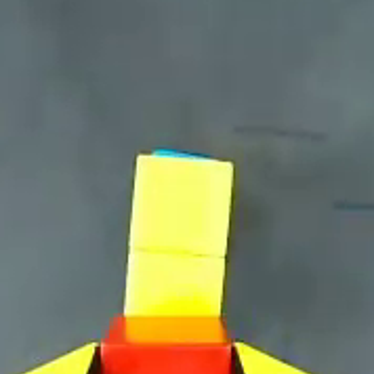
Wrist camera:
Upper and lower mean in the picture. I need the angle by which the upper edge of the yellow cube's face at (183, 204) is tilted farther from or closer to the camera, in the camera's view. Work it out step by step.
Normal (right, down, forward): [0.05, -0.07, -1.00]
Result: 2° farther.

